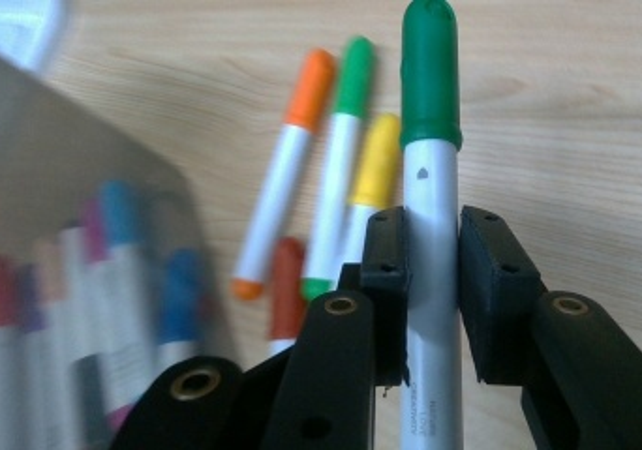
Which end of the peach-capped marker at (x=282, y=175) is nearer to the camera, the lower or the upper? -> Lower.
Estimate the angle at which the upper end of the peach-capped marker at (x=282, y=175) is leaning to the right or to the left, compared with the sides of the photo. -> Right by 19 degrees.
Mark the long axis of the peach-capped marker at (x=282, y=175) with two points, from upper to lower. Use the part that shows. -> (x=325, y=51) and (x=240, y=298)
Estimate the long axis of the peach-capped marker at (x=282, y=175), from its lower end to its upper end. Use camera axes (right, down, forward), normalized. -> [0.30, -0.95, 0.12]
